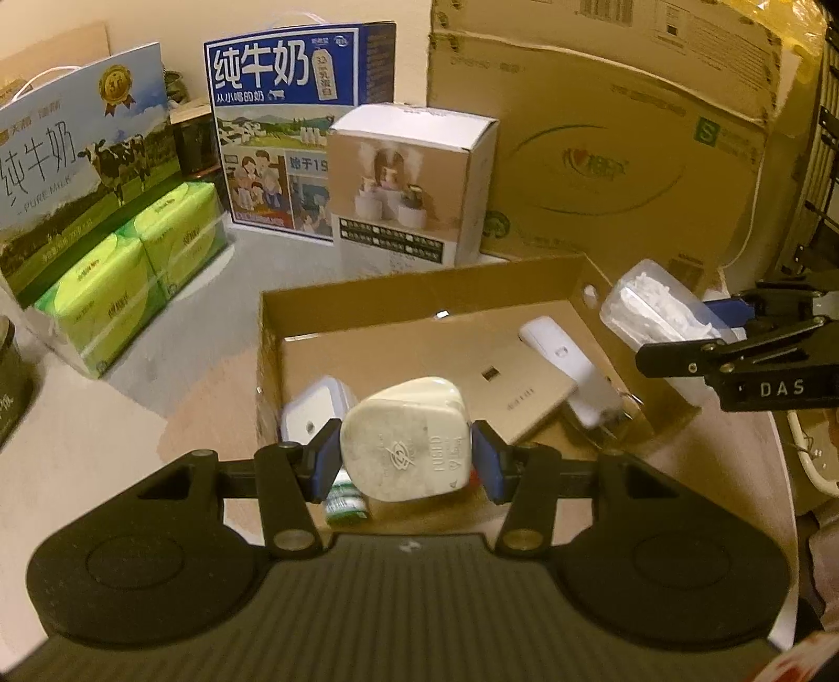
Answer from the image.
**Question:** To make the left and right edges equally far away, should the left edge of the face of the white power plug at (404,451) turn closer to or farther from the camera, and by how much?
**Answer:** turn it closer to the camera by 10 degrees

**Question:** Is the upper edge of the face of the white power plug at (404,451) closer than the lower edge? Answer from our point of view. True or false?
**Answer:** true

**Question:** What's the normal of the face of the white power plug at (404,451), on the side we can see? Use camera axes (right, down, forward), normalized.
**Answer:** x=-0.12, y=0.15, z=-0.98

